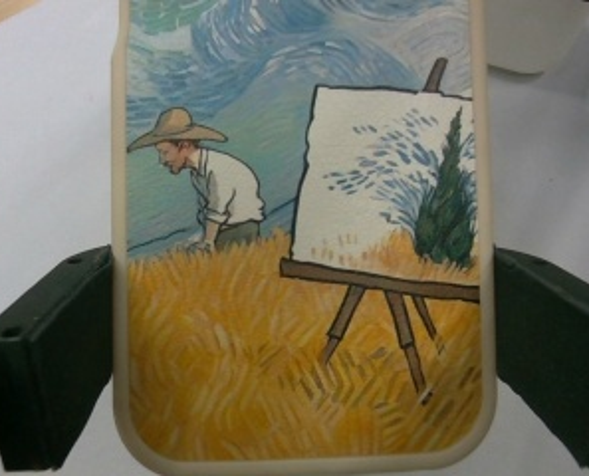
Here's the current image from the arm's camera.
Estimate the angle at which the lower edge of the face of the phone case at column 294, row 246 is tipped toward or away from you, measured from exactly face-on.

1 deg toward

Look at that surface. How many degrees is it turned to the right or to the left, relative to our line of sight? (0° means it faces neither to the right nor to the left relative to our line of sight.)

5 deg right

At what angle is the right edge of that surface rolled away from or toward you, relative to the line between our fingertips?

1 deg away

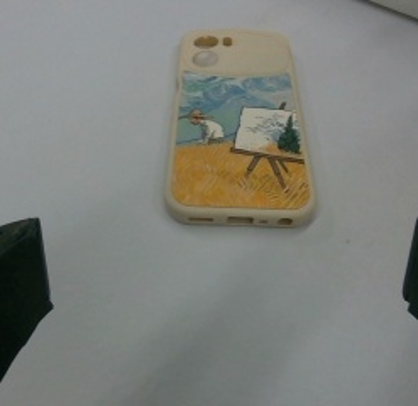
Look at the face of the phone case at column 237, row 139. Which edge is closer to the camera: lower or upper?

lower

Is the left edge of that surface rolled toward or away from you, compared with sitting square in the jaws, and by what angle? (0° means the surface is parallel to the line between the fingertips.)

1 deg toward

